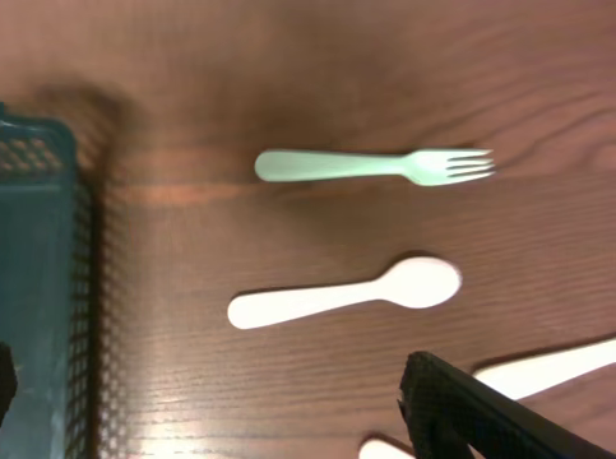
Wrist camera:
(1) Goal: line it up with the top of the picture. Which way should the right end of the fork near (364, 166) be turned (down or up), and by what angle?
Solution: 0°.
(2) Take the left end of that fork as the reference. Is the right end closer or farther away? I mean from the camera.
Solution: Farther away.
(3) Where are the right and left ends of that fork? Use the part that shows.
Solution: (493, 166) and (255, 166)
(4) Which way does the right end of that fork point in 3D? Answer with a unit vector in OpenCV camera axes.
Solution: x=0.98, y=0.01, z=0.18
